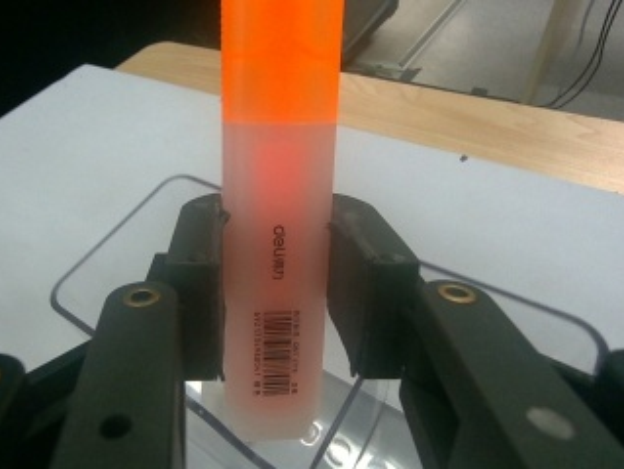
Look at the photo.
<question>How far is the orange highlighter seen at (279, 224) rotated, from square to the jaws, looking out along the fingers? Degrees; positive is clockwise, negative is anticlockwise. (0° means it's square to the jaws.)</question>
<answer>1</answer>
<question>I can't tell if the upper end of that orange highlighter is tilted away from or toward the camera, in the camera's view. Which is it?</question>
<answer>Toward.</answer>
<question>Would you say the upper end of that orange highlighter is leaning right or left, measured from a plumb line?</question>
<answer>Right.</answer>
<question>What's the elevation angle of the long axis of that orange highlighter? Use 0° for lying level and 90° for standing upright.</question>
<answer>52 degrees.</answer>
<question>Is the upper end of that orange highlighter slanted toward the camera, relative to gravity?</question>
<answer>Nope.</answer>
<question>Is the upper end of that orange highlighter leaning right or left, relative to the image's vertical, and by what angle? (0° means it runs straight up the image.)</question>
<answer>Right by 3 degrees.</answer>
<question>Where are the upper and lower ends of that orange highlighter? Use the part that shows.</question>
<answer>(289, 0) and (269, 442)</answer>
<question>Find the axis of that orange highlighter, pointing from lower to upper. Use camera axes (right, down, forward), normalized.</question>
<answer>x=0.06, y=-0.98, z=-0.19</answer>
